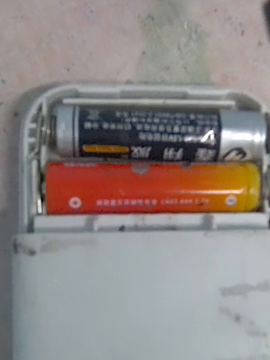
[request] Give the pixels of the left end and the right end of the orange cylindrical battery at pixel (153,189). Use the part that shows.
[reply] (45,189) and (260,189)
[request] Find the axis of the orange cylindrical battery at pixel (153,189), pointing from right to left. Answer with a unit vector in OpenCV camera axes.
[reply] (-1.00, 0.00, -0.07)
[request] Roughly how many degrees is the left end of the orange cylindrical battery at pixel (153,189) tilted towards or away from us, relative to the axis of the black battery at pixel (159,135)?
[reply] 2 degrees towards
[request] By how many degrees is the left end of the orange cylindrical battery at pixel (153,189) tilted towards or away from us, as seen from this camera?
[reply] 7 degrees towards
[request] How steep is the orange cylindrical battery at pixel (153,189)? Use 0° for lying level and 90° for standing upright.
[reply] 1 degree
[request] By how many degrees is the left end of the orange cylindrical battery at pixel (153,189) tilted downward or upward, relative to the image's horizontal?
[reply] 0 degrees
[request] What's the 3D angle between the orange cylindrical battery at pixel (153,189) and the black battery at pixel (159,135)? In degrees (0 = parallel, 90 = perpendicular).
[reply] 2 degrees
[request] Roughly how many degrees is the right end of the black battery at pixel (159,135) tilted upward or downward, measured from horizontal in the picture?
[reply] 1 degree down
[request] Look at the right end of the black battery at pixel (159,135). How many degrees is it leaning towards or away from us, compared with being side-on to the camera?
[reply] 5 degrees away
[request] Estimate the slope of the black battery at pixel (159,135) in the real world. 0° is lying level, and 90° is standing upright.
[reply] 0 degrees
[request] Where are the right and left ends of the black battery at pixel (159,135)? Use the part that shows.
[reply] (268,138) and (50,133)
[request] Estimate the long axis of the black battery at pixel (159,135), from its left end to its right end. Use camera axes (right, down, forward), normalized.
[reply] (1.00, 0.01, 0.04)
